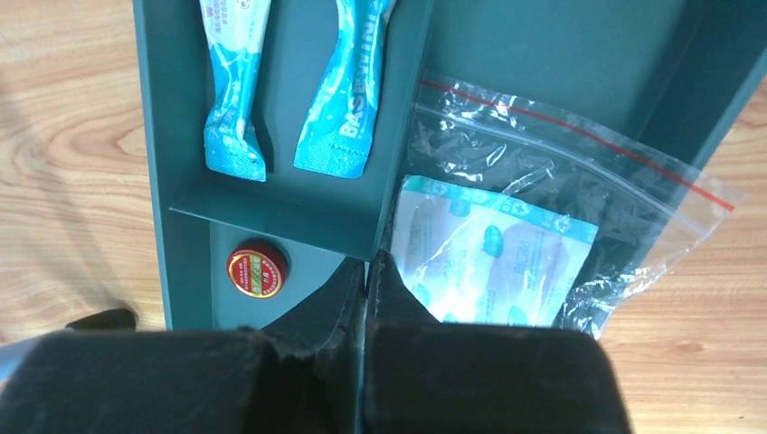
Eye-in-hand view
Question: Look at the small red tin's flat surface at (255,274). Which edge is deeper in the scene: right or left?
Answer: the left edge

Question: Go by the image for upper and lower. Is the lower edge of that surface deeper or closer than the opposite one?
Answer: deeper

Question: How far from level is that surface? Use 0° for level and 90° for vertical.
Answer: 4°

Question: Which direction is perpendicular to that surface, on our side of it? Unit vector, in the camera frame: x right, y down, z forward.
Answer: [-0.11, 0.41, -0.91]

